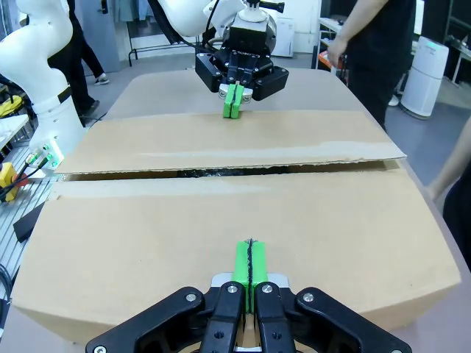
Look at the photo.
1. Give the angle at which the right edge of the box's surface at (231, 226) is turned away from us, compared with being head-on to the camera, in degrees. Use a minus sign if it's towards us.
-1
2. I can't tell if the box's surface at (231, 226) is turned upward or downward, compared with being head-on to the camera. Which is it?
Upward.
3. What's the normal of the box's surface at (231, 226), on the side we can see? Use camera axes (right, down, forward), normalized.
(-0.01, -0.76, -0.65)
